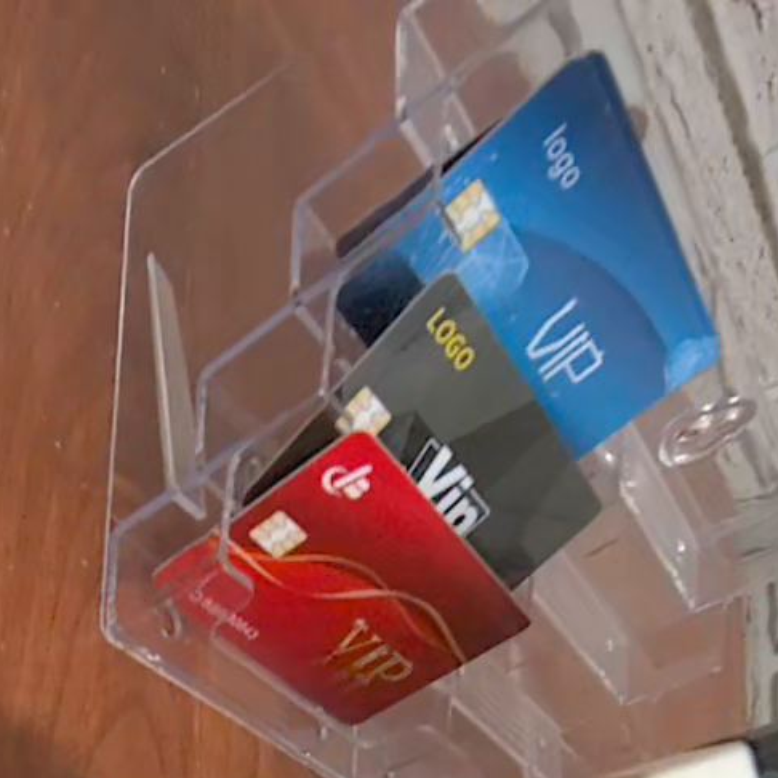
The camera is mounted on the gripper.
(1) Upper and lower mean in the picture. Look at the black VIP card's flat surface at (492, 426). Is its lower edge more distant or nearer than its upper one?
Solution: more distant
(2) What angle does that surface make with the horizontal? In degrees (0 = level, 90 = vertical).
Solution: 43°
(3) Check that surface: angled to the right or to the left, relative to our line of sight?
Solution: right
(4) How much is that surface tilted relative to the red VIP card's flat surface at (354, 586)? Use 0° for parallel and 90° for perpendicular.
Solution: 33°
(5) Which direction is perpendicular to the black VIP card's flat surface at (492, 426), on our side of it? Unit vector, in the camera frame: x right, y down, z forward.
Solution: (0.56, 0.22, -0.80)
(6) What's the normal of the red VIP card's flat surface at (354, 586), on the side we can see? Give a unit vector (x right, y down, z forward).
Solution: (0.23, 0.67, -0.71)
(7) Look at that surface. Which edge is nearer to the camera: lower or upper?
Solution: upper
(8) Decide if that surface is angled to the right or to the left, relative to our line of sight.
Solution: right
